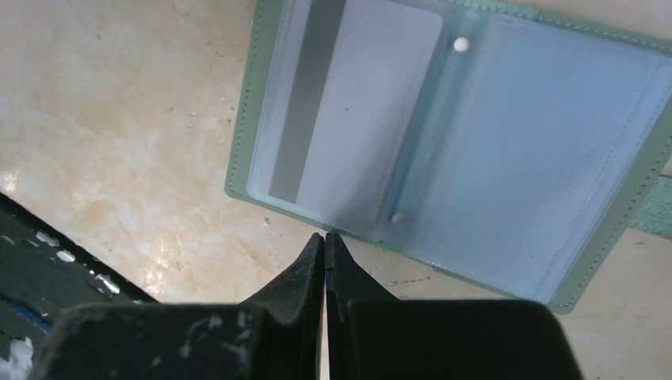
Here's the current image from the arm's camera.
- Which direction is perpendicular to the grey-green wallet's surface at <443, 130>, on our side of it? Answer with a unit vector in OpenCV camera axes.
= (-0.24, 0.25, -0.94)
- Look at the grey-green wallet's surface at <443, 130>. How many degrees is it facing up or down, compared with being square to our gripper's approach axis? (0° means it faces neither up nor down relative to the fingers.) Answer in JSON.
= {"direction": "up", "degrees": 34}
